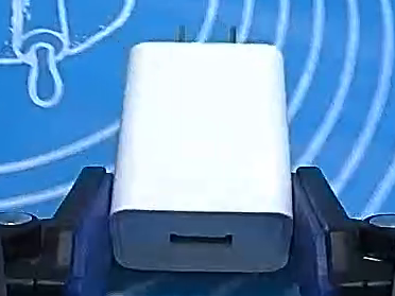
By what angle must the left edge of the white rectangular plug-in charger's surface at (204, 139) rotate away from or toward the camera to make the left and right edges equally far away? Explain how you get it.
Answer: Normal (right, down, forward): (0.01, -0.59, -0.81)
Result: Turn it away from the camera by 1 degree.
